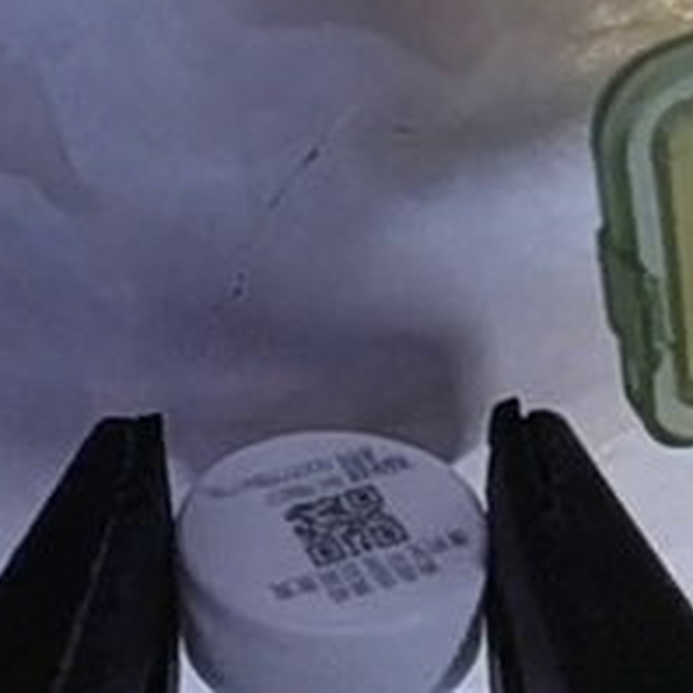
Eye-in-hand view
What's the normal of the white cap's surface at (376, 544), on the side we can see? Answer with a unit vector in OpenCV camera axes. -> [0.01, -0.69, -0.72]
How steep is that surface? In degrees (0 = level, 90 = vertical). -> 81 degrees
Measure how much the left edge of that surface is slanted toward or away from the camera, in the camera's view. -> Toward by 2 degrees
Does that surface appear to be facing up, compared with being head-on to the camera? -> Yep
